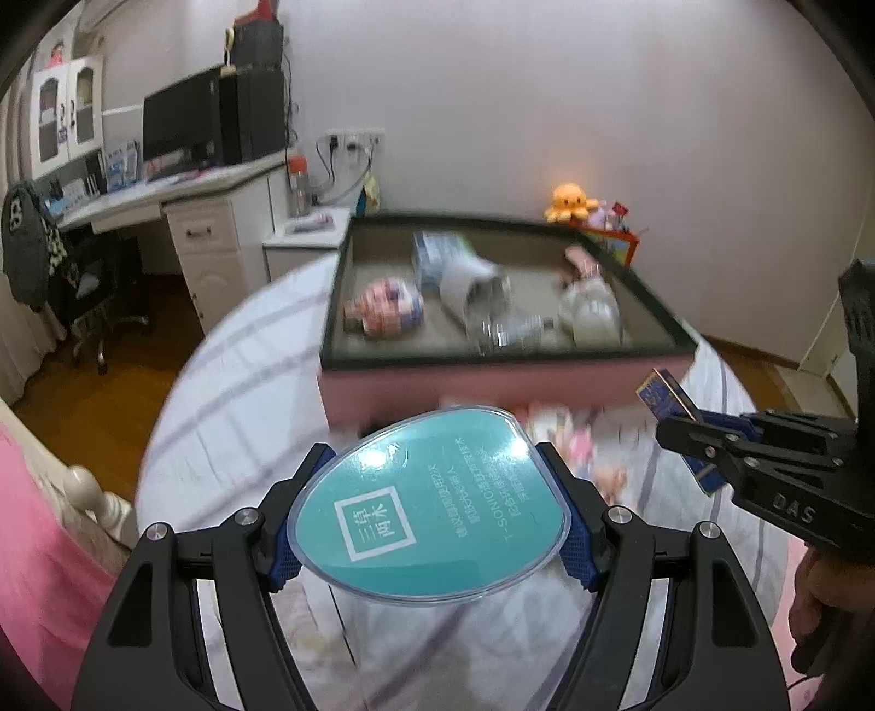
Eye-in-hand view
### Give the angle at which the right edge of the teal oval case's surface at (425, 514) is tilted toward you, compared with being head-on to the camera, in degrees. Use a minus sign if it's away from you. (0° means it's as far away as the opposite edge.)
-3

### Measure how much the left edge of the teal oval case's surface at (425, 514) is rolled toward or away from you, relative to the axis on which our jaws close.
2 degrees toward

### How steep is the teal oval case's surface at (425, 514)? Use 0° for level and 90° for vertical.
2 degrees

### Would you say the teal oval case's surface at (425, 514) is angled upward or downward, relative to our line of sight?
Up

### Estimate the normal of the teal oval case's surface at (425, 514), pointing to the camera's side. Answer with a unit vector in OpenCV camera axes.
x=0.07, y=-0.74, z=-0.67

